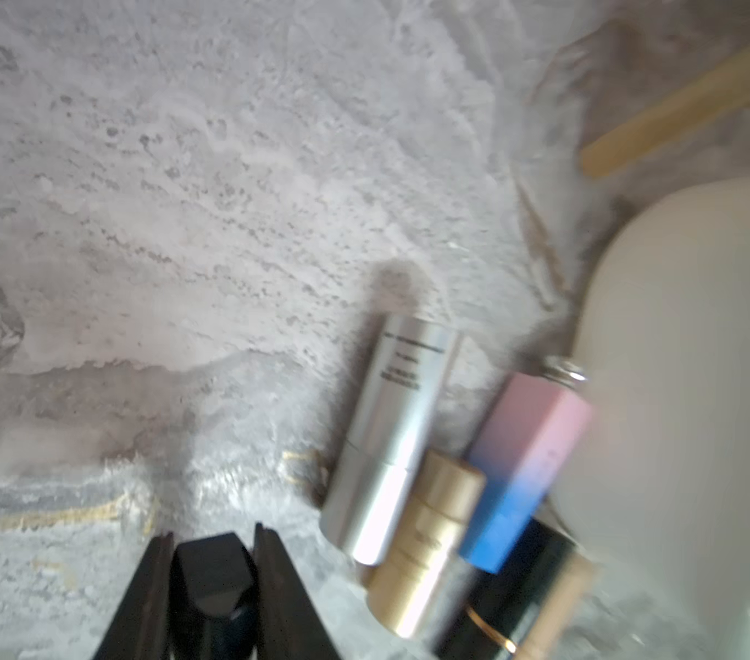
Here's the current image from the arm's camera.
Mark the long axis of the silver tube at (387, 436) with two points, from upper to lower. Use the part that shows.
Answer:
(425, 321) and (348, 556)
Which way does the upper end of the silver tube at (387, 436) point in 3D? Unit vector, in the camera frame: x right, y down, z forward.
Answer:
(0.29, -0.96, 0.05)
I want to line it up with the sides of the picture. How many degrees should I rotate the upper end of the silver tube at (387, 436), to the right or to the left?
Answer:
Turn it 18° to the left.
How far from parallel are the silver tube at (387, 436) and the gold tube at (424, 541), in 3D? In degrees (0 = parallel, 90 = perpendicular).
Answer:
3°.
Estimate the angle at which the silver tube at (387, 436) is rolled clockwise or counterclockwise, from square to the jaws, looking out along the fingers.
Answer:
18° clockwise.
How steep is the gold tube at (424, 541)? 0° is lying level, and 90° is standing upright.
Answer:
0°.
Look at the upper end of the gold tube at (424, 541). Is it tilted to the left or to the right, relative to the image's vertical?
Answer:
To the right.
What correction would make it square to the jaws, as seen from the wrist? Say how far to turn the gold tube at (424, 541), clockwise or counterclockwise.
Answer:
Turn it 18° counterclockwise.
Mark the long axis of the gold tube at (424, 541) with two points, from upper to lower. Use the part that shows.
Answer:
(457, 459) and (388, 629)
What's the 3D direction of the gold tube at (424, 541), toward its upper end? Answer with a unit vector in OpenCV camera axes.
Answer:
(0.32, -0.95, 0.01)
